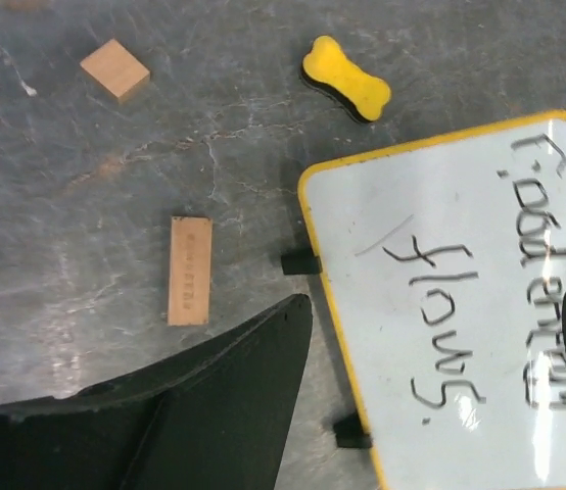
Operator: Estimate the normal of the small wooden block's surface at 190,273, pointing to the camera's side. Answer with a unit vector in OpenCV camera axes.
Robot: (0.26, 0.05, -0.96)
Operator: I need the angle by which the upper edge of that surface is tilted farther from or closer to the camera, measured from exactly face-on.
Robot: closer by 6°
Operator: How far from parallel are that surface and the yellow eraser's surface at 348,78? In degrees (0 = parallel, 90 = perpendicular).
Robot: 3°
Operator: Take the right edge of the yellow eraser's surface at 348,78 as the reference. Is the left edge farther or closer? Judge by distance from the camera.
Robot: closer
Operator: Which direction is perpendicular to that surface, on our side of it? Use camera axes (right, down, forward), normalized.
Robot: (0.22, 0.08, -0.97)
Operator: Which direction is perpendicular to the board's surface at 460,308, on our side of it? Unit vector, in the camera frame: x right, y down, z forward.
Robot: (-0.46, 0.23, -0.86)
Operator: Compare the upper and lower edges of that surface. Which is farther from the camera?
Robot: lower
